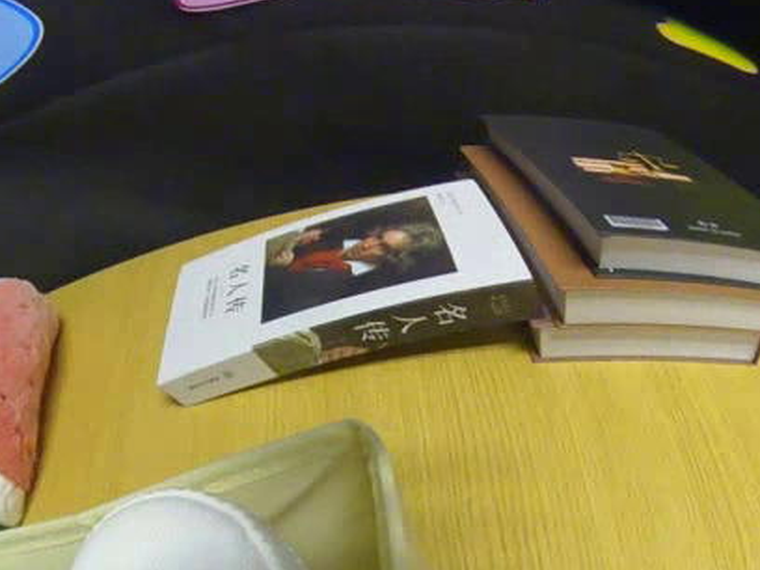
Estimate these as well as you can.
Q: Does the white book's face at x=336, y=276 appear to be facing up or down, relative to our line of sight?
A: up
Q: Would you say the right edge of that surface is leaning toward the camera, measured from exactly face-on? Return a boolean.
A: true
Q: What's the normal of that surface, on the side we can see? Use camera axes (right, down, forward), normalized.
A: [-0.36, -0.72, -0.60]
